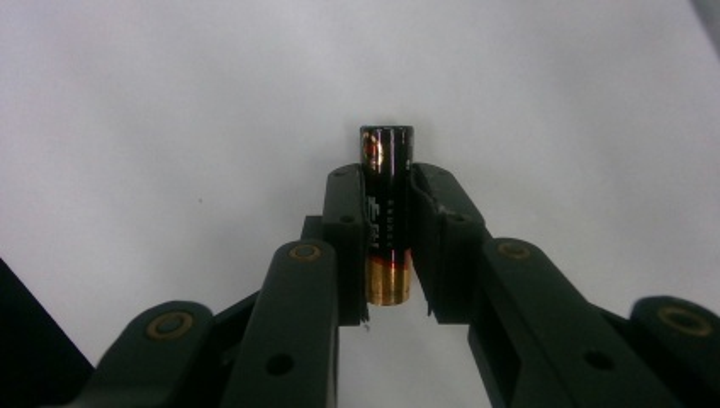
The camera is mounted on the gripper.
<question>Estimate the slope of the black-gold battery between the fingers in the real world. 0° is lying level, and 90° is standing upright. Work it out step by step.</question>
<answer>Ends: upper (384,126); lower (389,305)
Axis, lower to upper (right, down, forward): [-0.05, -0.97, -0.23]
Up: [-0.04, 0.18, -0.98]
Result: 3 deg</answer>
